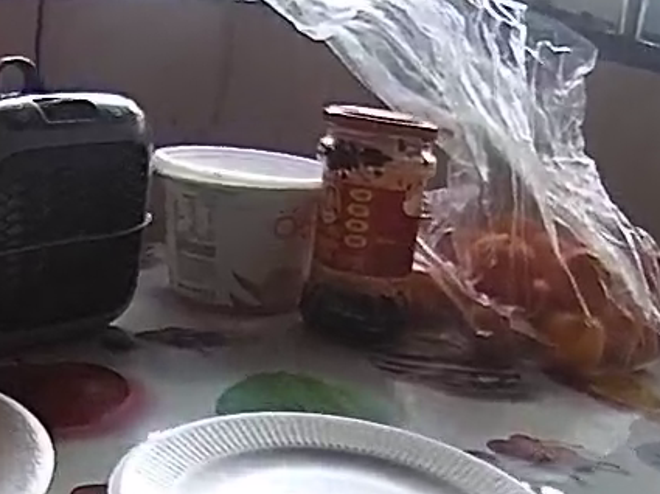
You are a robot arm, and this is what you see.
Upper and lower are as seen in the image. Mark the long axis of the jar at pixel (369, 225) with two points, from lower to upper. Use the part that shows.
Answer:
(347, 340) and (390, 111)
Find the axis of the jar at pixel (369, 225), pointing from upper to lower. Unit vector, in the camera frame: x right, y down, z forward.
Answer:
(-0.17, 0.96, 0.23)
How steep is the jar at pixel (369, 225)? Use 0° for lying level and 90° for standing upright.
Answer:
87 deg
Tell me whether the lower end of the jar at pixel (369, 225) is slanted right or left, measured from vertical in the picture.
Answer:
Left
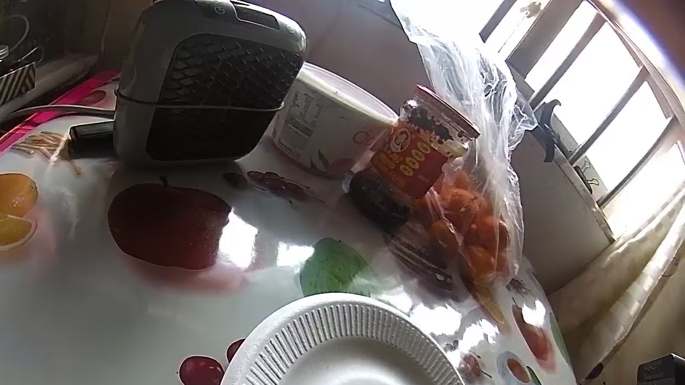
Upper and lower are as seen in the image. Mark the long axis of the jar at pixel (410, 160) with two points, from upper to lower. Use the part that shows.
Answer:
(453, 107) and (366, 215)
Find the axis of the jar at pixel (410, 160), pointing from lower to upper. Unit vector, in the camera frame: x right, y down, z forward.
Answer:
(0.53, -0.74, -0.41)
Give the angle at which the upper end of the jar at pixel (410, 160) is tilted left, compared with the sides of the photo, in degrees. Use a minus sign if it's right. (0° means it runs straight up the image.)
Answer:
-39
